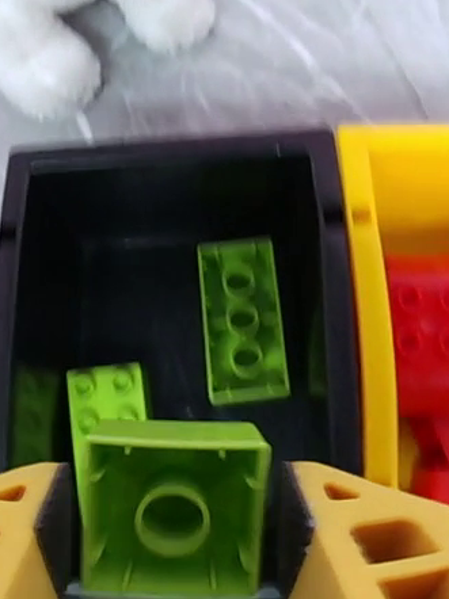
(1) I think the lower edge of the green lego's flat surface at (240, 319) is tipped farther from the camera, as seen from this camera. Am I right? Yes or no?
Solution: no
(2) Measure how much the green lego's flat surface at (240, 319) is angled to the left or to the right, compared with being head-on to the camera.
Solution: to the left by 4 degrees
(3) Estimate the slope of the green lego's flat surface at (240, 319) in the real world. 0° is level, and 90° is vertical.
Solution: 3 degrees
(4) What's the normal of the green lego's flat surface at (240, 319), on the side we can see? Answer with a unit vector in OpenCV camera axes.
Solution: [-0.10, -0.24, -0.97]
